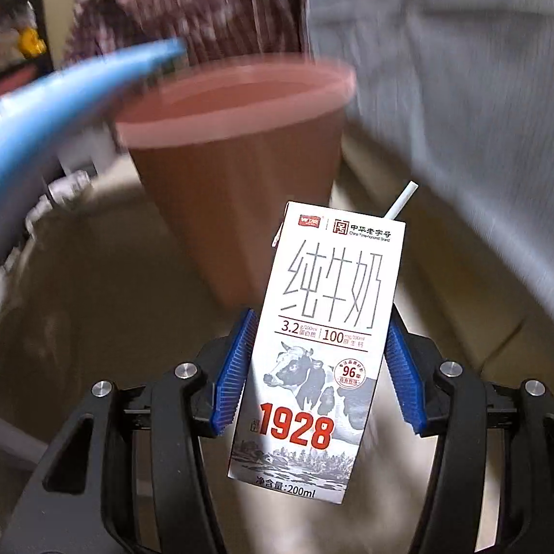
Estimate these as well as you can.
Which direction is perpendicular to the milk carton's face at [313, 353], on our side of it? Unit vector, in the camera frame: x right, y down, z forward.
(-0.20, -0.26, -0.94)
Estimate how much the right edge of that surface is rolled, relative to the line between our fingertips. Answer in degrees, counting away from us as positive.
-4
